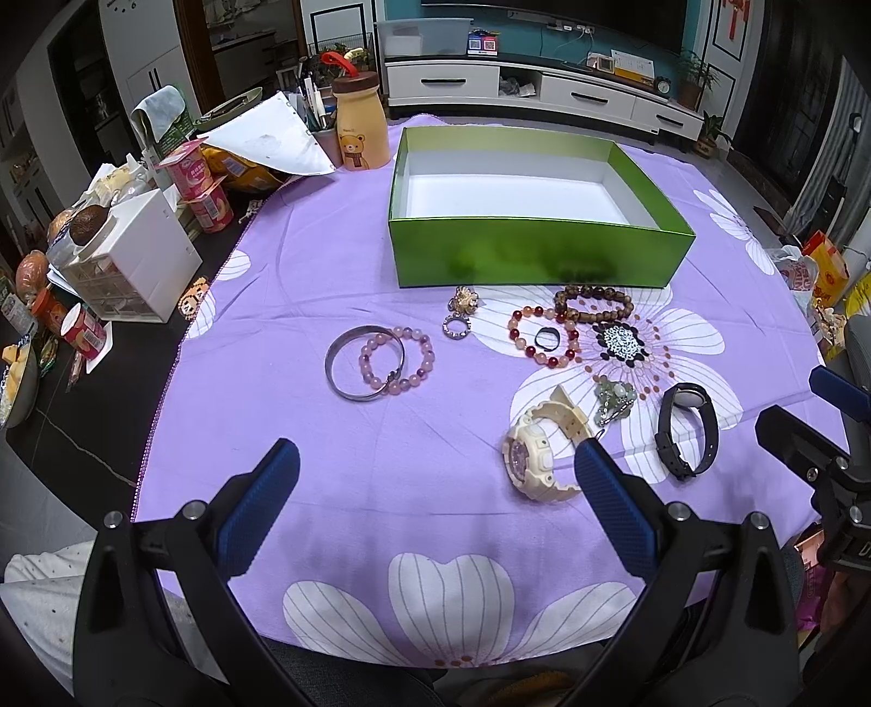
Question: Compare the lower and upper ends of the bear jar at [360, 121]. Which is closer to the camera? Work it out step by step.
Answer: Ends: lower [368, 169]; upper [353, 73]
Axis, upper to lower (right, down, forward): [0.05, 0.58, 0.81]
Result: upper

